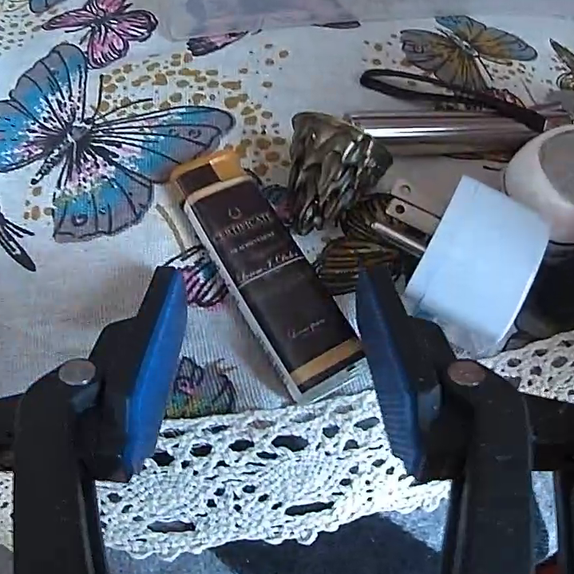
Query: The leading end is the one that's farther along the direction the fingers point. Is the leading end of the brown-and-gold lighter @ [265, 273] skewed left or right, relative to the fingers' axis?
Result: Left
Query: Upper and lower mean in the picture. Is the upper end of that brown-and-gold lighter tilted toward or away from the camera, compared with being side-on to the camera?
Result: Away
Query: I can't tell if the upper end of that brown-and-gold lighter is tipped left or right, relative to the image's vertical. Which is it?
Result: Left
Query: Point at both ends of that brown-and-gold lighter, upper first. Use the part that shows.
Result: [195, 156] and [338, 387]
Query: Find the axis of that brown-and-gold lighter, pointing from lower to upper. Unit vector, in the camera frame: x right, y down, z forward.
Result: (-0.51, -0.80, 0.31)
